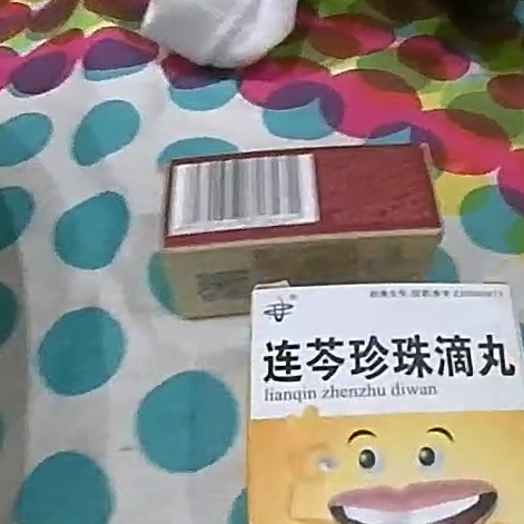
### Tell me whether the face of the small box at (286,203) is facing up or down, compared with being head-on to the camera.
up

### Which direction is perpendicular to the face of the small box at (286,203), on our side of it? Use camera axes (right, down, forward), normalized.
(-0.06, -0.56, -0.83)

